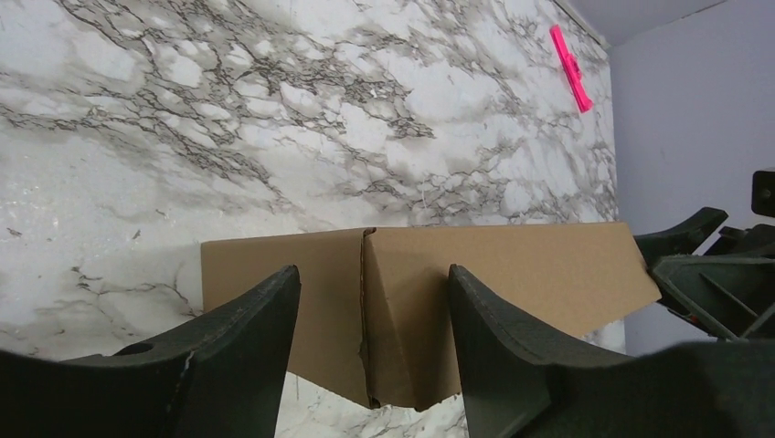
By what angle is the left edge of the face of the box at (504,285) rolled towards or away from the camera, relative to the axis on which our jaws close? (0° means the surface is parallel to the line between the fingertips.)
Towards by 37°.

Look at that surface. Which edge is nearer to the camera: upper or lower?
Lower.

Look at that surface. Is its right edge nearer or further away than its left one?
Further away.

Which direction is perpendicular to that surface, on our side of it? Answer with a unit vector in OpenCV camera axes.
x=0.61, y=-0.34, z=-0.72

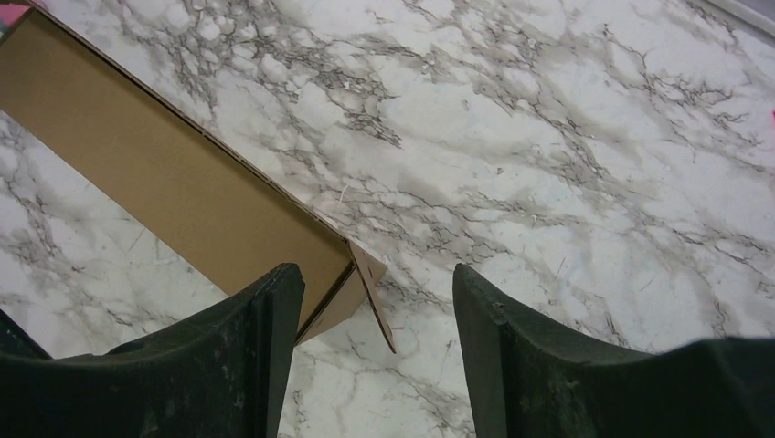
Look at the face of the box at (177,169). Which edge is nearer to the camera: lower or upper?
Lower.

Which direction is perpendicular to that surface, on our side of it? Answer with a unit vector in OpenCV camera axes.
x=-0.05, y=-0.17, z=-0.98

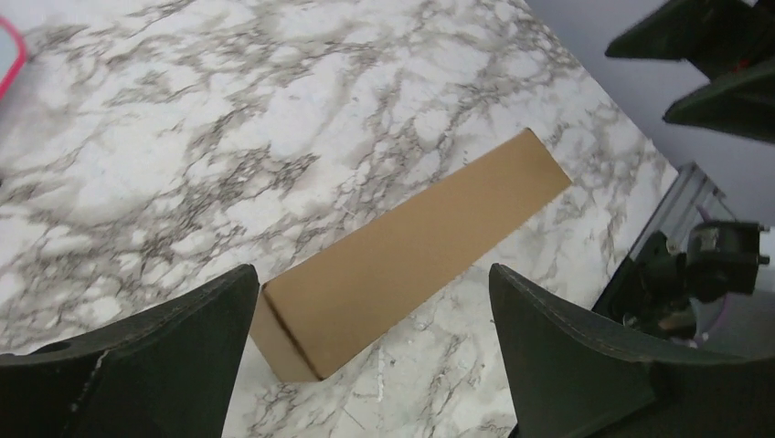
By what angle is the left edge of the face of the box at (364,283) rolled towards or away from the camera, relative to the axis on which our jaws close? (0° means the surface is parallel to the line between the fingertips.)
Towards by 15°.

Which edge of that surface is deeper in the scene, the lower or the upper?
Upper.

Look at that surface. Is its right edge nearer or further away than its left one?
Further away.

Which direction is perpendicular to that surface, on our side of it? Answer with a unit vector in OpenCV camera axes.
x=0.25, y=-0.39, z=-0.88

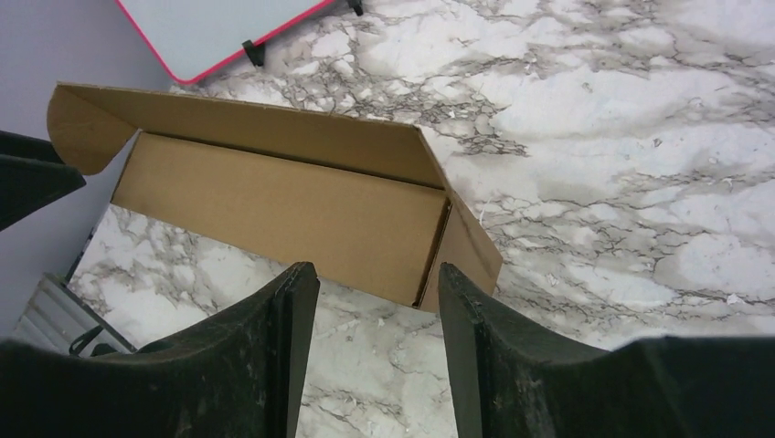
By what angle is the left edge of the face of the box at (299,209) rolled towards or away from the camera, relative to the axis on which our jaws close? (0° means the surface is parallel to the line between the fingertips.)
Away by 21°.

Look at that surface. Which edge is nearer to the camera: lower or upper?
Lower.

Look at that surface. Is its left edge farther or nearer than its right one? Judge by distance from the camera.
Farther.

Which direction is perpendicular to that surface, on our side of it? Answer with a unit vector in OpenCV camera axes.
x=-0.38, y=-0.26, z=-0.89

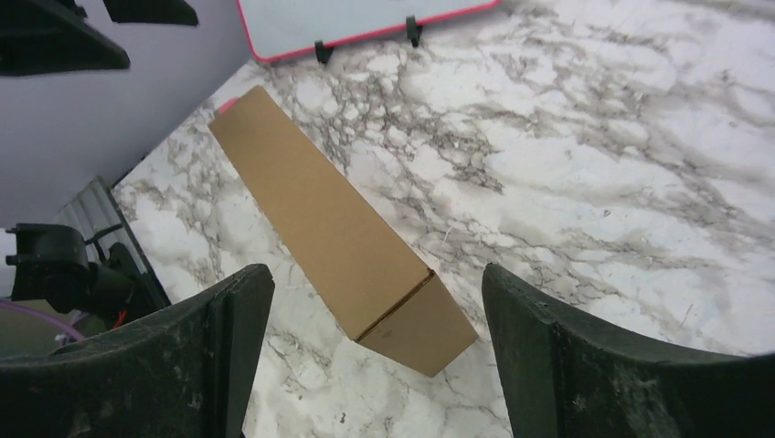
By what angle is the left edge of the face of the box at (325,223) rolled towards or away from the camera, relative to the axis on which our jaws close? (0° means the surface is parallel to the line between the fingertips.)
Away by 18°.

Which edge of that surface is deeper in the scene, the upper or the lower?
Upper.

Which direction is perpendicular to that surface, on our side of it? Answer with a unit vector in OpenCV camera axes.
x=-0.32, y=-0.45, z=-0.83

